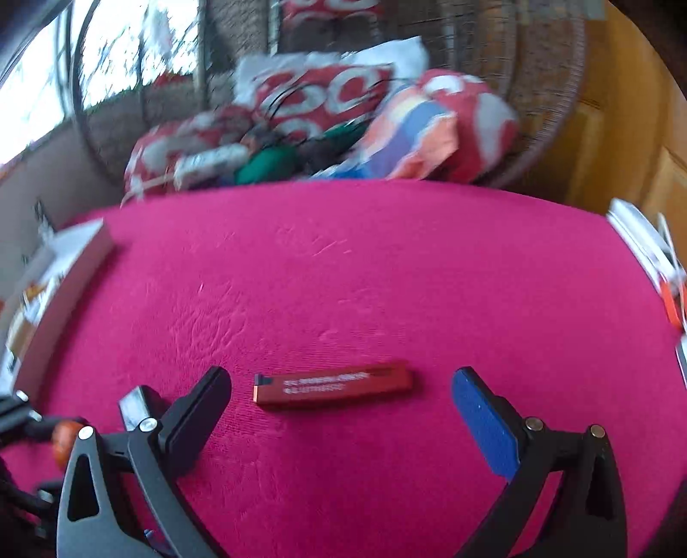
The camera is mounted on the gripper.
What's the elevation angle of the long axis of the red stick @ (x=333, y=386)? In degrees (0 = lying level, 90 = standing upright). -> 1°
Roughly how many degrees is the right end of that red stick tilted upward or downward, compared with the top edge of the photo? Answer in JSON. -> {"direction": "up", "degrees": 9}
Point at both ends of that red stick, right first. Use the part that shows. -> (x=413, y=370) and (x=252, y=395)
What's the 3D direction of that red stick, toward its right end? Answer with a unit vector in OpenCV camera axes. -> (0.99, -0.15, 0.06)
